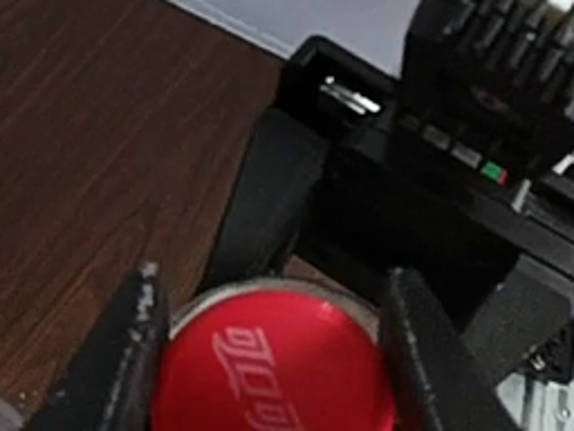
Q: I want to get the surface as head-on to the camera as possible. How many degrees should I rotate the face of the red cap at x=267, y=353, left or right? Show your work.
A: Normal (right, down, forward): [-0.02, -0.34, -0.94]
Result: Turn it right by 3 deg
